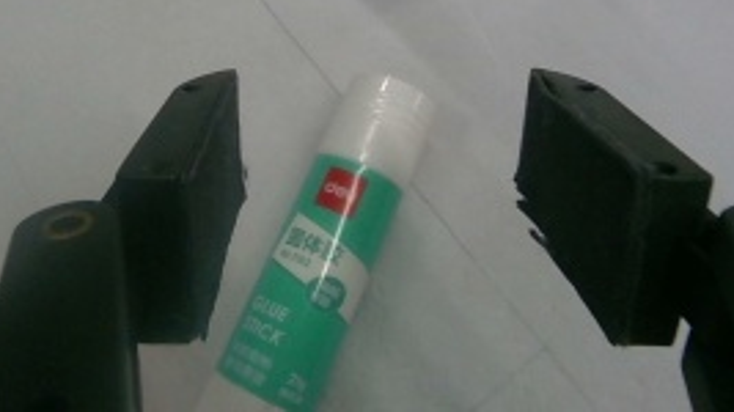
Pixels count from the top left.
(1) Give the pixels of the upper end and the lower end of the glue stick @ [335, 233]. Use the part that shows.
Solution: [401, 80] and [262, 406]
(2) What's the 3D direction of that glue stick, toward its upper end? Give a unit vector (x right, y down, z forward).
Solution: x=0.38, y=-0.90, z=0.23
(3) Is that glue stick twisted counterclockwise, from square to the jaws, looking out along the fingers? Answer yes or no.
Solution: No.
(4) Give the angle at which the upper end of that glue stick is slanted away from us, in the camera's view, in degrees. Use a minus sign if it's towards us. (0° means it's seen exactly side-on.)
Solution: 10
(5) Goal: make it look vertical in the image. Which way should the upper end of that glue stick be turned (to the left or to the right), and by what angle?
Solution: Turn it 23 degrees left.
